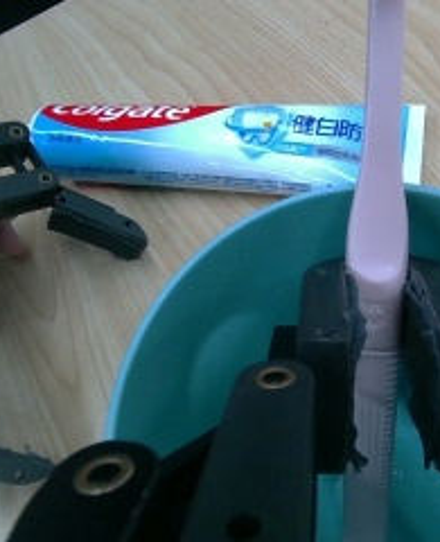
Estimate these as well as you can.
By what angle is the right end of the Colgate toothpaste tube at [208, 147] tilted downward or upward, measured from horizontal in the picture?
downward by 2°

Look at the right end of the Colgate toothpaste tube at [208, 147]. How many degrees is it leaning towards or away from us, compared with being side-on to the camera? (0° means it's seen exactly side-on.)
towards us by 26°

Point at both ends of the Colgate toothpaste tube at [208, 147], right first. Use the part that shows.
[361, 152] and [32, 141]

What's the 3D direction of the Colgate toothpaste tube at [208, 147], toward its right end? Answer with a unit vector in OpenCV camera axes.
x=0.93, y=0.07, z=-0.37

